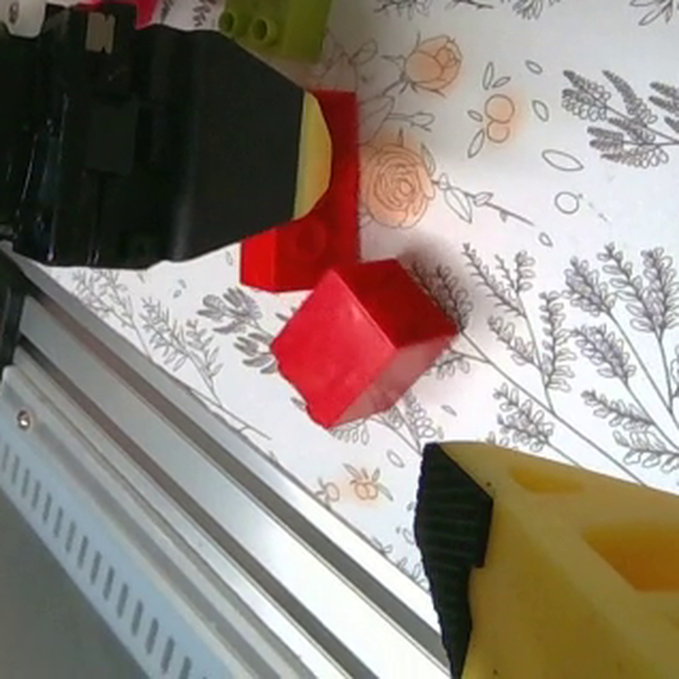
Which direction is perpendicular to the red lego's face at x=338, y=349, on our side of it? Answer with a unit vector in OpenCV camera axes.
(-0.58, 0.20, -0.79)
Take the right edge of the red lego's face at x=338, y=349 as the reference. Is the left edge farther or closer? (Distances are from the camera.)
Farther
